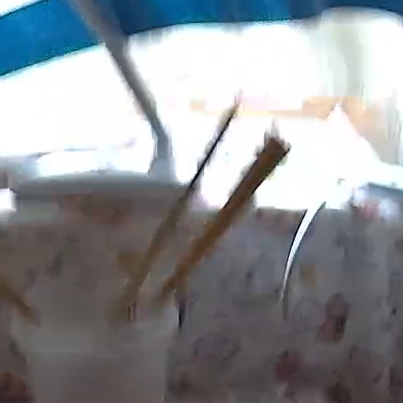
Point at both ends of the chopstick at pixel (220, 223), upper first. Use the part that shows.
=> (282, 141) and (156, 305)
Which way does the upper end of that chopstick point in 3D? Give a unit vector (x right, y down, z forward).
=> [0.58, -0.78, -0.25]
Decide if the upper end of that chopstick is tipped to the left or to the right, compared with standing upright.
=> Right
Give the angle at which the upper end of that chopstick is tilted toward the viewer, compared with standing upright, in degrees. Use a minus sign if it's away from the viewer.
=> 9
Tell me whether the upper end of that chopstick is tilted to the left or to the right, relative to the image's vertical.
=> Right
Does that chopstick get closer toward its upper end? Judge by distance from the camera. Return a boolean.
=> True
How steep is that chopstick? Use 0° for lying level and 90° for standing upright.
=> 53 degrees
